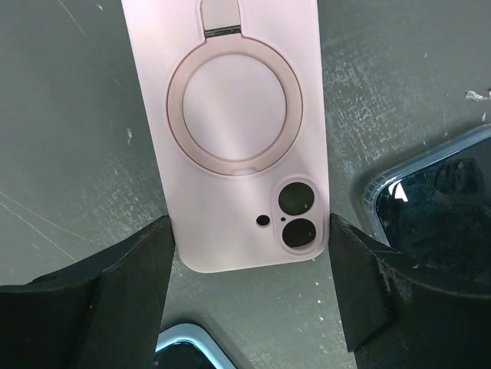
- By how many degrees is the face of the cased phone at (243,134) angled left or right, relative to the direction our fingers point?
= Right by 4°.
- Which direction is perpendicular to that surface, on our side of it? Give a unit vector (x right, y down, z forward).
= (0.02, 0.26, -0.97)
